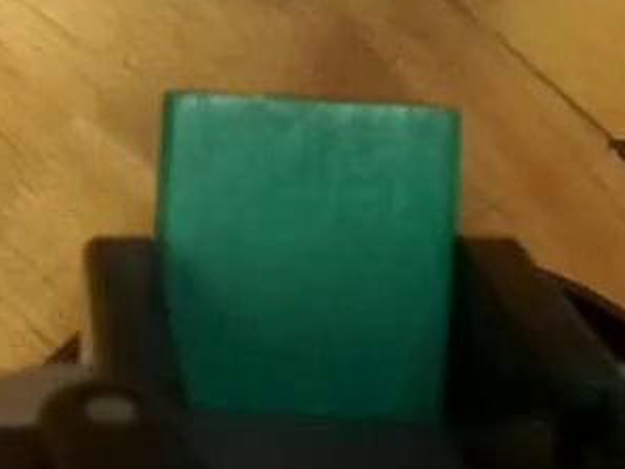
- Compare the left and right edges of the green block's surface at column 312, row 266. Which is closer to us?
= Left
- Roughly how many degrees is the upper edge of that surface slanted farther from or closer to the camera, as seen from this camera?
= 1° closer
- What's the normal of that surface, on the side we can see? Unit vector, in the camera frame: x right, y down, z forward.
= [0.16, -0.01, -0.99]
